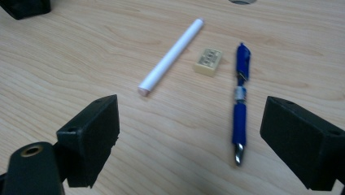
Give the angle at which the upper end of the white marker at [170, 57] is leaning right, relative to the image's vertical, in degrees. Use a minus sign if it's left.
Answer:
40
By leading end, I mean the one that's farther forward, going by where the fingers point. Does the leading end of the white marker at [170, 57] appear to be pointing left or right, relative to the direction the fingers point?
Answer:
Right
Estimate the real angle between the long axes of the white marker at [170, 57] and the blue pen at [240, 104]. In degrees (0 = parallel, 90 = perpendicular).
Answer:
15°
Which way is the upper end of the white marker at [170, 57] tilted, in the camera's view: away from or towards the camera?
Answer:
Away from the camera
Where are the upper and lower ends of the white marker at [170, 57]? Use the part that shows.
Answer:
[202, 18] and [140, 94]
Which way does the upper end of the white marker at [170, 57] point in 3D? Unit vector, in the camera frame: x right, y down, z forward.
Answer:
x=0.49, y=-0.71, z=0.50
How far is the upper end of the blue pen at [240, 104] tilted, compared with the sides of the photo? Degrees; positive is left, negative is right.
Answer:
-3
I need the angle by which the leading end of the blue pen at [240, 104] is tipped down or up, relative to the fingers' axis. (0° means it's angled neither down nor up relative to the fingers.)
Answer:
37° up
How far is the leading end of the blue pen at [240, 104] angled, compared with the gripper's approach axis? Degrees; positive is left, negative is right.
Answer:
-18
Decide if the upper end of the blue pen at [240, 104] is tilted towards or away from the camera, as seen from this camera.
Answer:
Away from the camera
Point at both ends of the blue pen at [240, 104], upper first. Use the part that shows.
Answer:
[243, 43] and [237, 165]
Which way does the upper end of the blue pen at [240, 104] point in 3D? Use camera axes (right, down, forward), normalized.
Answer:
x=0.26, y=-0.79, z=0.56
